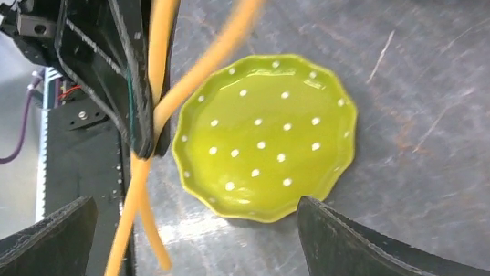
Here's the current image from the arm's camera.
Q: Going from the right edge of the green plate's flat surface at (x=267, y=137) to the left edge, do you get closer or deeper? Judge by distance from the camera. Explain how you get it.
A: Normal (right, down, forward): [-0.23, -0.40, -0.89]
Result: deeper
